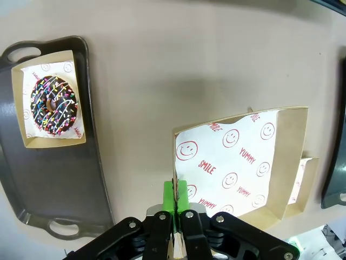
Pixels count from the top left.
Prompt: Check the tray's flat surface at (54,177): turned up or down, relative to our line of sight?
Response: down

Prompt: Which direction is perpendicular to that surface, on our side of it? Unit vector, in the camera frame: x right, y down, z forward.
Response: x=0.02, y=0.29, z=-0.96

